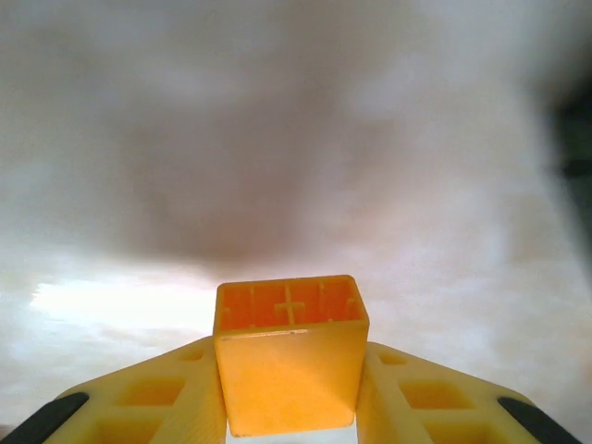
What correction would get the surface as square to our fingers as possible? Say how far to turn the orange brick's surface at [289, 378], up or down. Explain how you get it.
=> Normal (right, down, forward): (0.10, 0.46, -0.88)
Fingers: (-0.01, -0.43, 0.90)
Result: turn it 2° up
